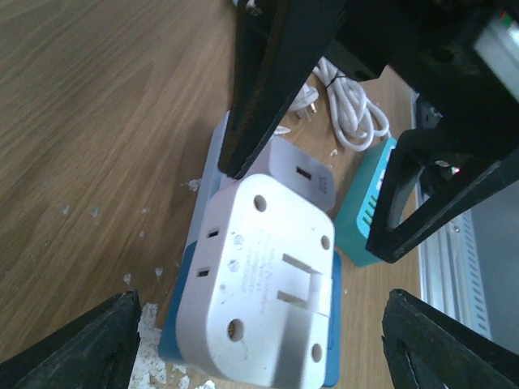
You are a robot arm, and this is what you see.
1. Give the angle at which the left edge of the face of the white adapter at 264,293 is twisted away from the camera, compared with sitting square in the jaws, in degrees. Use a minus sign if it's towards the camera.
-43
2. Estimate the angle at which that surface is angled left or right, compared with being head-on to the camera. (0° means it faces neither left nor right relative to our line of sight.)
Right by 43 degrees
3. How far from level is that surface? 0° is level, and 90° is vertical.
11 degrees
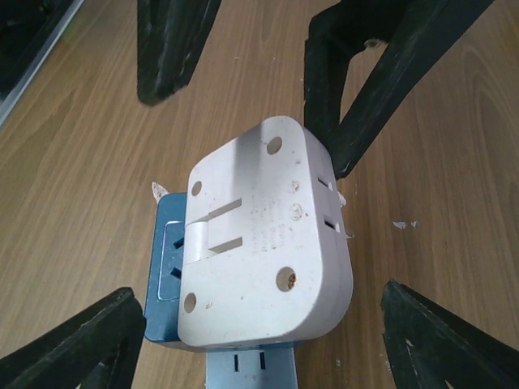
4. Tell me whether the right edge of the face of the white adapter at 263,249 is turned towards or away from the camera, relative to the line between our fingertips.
Towards
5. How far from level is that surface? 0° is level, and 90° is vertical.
41 degrees
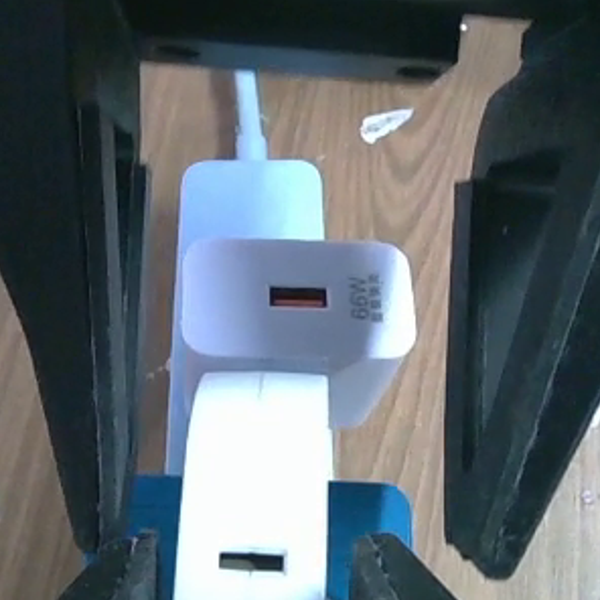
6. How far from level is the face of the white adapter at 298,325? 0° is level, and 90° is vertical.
3 degrees
